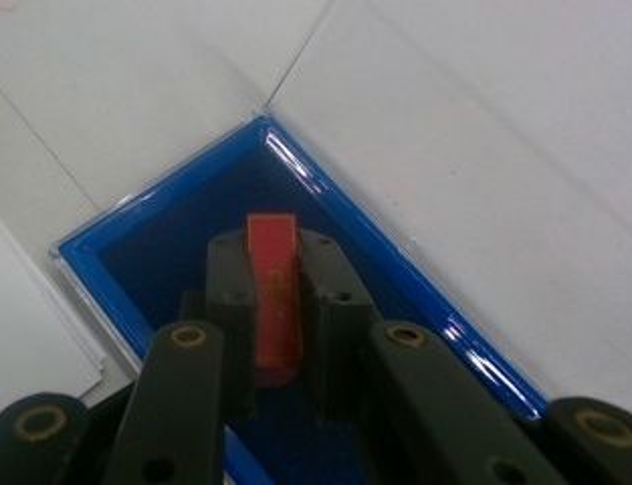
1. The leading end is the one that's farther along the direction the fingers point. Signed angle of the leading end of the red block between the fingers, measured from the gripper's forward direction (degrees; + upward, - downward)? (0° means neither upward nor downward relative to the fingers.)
44
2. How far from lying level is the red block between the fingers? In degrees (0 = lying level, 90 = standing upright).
6 degrees
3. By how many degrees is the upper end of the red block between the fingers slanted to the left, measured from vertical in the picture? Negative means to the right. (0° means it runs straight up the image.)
4
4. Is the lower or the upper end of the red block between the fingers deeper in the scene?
Upper
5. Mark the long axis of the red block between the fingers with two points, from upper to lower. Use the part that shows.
x=271, y=213 and x=283, y=386
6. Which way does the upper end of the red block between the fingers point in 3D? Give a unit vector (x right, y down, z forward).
(-0.10, -0.89, 0.45)
